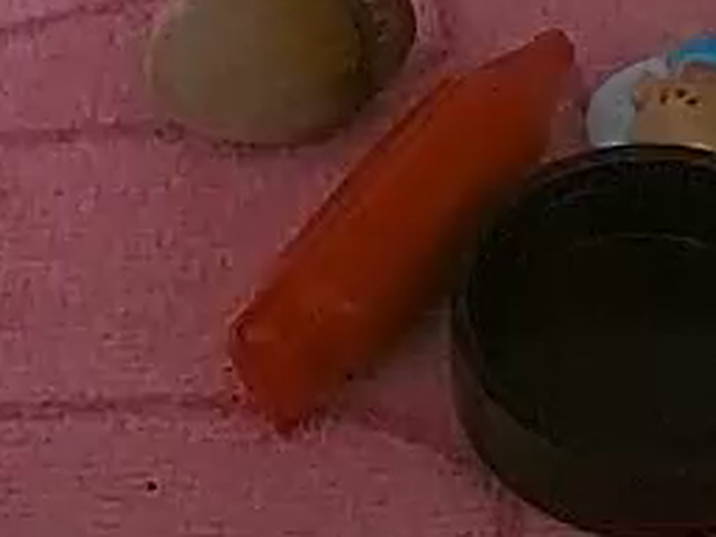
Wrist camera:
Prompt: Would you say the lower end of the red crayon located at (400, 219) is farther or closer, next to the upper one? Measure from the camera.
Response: closer

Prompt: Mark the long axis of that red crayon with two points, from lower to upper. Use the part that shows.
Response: (240, 407) and (560, 29)

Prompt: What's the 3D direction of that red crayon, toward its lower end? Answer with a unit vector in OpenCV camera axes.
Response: x=-0.57, y=0.67, z=-0.48

